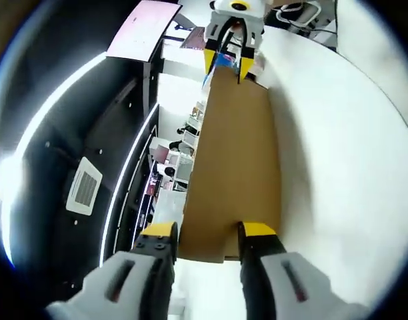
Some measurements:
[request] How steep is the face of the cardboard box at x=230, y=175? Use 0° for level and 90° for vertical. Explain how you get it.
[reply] Normal (right, down, forward): [0.31, -0.37, -0.88]
Up: [-0.95, -0.26, -0.17]
Result: 87 deg
